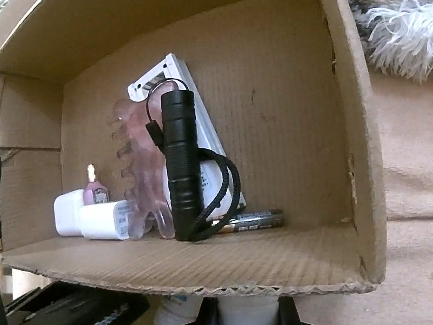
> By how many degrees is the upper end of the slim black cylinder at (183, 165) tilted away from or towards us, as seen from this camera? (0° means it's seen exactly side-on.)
4 degrees away from us.
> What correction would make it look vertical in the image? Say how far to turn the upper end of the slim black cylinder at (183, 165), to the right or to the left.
Turn it 4 degrees to the right.
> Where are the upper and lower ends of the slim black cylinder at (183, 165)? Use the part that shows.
(180, 89) and (189, 240)
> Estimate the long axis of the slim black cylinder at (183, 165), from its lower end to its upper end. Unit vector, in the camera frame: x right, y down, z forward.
(-0.07, -1.00, 0.07)
